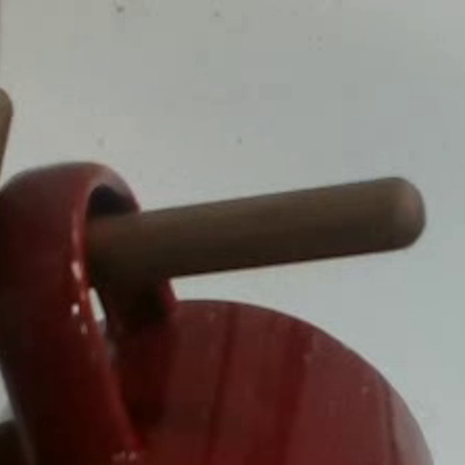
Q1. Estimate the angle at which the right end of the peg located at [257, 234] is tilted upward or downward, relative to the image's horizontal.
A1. Up by 8°.

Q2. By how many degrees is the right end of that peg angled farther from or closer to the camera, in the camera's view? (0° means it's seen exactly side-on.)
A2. Closer by 17°.

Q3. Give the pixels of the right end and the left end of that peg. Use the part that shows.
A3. [425, 211] and [88, 256]

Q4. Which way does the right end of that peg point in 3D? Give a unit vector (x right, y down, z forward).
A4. x=0.94, y=-0.13, z=-0.30

